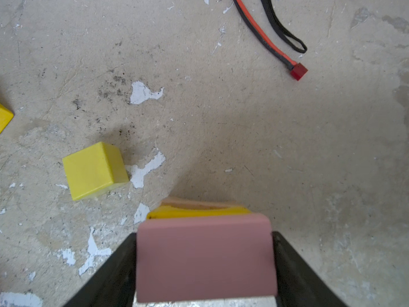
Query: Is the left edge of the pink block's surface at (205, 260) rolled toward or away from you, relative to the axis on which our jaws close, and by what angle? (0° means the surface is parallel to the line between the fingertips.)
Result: toward me by 2°
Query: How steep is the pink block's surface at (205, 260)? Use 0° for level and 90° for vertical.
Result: 2°
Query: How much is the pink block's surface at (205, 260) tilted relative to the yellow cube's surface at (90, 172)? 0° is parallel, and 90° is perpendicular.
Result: 3°
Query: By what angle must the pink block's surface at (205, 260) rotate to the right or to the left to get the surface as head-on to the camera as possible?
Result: turn it to the left by 3°
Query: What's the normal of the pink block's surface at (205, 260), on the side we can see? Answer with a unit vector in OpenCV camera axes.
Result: [0.05, -0.12, -0.99]
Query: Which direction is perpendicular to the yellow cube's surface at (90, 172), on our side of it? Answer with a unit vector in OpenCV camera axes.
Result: [0.01, -0.08, -1.00]
